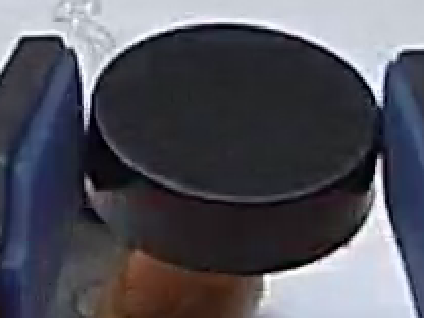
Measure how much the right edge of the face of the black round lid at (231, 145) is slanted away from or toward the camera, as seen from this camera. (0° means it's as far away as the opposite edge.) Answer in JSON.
{"direction": "toward", "degrees": 1}
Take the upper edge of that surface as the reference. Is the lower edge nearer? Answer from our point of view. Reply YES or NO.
YES
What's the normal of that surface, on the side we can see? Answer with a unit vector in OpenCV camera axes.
(-0.03, -0.69, -0.72)
